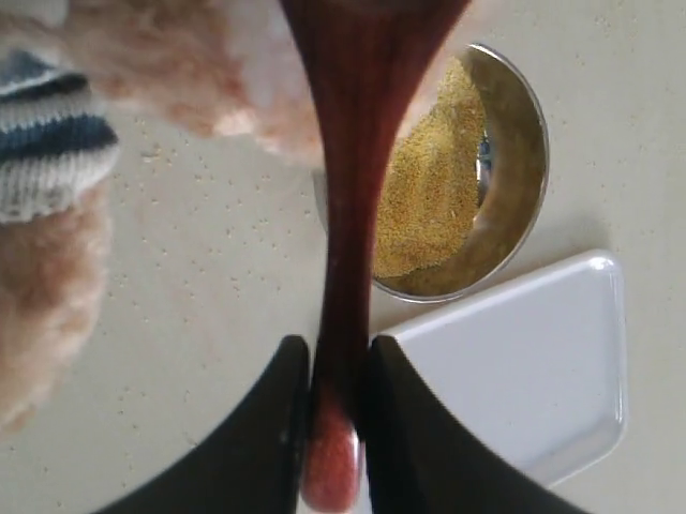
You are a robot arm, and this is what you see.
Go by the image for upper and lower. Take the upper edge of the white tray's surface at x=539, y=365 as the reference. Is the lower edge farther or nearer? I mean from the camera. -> Farther
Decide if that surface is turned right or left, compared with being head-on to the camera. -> Right
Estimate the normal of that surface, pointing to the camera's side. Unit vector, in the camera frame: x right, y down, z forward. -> [0.38, 0.25, -0.89]
